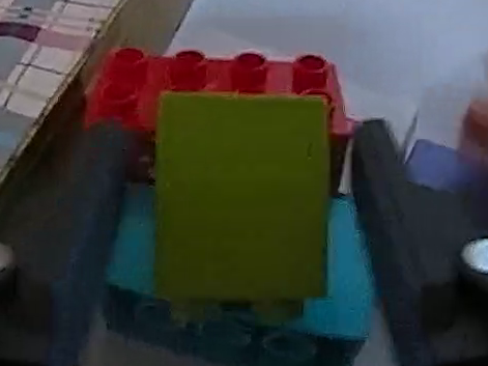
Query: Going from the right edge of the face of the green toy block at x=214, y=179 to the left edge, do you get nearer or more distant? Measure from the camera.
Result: more distant
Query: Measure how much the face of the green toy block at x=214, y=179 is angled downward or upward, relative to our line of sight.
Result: down by 8 degrees
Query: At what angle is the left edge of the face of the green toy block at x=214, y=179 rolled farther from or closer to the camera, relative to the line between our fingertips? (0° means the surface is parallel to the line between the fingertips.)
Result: farther by 9 degrees
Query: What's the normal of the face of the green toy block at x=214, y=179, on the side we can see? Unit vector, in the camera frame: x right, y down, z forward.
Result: (-0.13, 0.14, -0.98)
